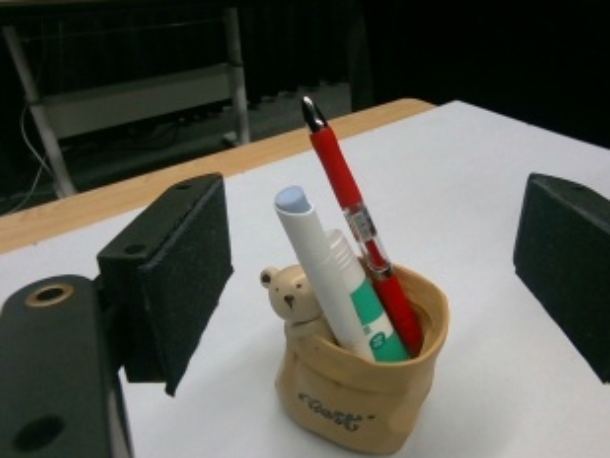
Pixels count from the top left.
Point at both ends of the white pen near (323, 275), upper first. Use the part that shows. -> (285, 188) and (363, 364)
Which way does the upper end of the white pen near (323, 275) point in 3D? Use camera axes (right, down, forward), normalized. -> [-0.33, -0.74, -0.58]
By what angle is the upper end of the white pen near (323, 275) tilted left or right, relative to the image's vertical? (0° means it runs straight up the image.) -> 24 degrees left
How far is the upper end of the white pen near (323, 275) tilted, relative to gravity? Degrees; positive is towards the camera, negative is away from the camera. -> 4
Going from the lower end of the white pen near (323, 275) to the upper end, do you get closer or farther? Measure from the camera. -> Closer
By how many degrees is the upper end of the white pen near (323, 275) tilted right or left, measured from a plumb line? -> 18 degrees left
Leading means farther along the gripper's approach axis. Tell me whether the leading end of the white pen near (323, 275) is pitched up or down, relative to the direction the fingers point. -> Down
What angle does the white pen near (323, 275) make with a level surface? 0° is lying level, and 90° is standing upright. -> 72 degrees
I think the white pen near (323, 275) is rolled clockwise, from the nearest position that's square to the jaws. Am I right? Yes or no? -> No
